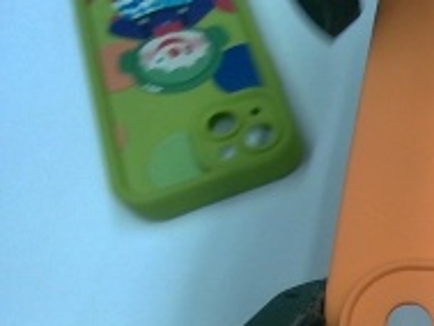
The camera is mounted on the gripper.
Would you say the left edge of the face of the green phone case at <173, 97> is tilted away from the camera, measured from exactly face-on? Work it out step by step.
Normal (right, down, forward): (-0.40, -0.57, -0.72)
Result: Yes
